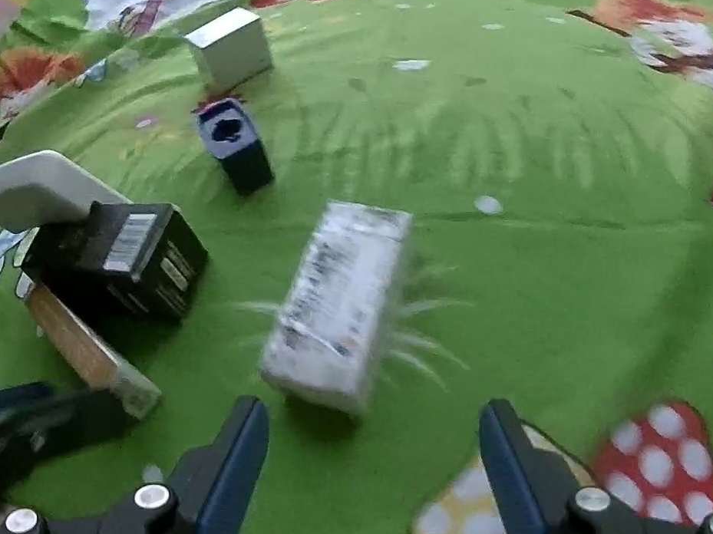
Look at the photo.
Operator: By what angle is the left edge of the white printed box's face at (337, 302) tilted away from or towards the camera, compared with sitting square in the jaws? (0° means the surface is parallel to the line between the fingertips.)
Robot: 8 degrees away from the camera
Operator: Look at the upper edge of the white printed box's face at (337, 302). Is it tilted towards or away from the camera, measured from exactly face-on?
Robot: away from the camera
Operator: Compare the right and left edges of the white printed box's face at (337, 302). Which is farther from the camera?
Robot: the left edge
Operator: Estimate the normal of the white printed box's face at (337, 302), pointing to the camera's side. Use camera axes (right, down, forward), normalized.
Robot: (-0.16, -0.54, -0.83)
